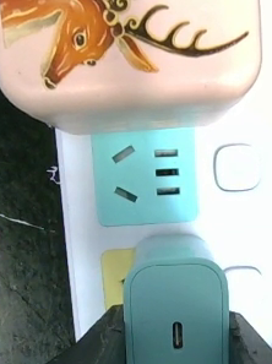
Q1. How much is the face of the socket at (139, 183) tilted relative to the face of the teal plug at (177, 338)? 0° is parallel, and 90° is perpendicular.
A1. 4 degrees.

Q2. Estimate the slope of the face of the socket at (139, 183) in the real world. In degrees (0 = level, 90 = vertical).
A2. 9 degrees.

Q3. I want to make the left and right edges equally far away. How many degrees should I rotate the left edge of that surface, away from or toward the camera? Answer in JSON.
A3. {"turn": "toward", "degrees": 2}

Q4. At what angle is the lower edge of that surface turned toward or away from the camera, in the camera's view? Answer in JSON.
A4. {"direction": "away", "degrees": 1}

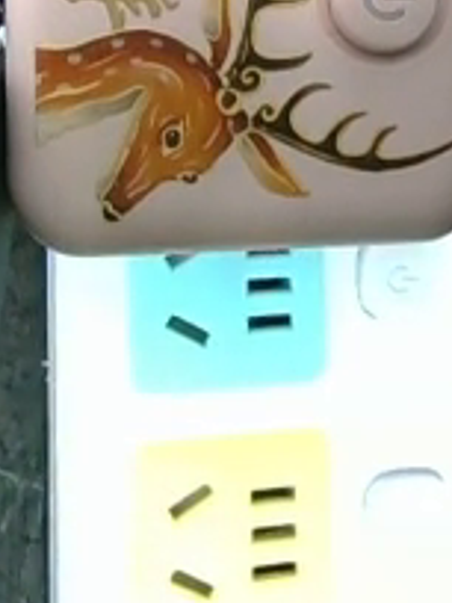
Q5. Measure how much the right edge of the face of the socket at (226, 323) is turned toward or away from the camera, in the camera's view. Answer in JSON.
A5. {"direction": "away", "degrees": 5}

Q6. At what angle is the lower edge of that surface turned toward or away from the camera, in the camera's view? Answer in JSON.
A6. {"direction": "away", "degrees": 11}

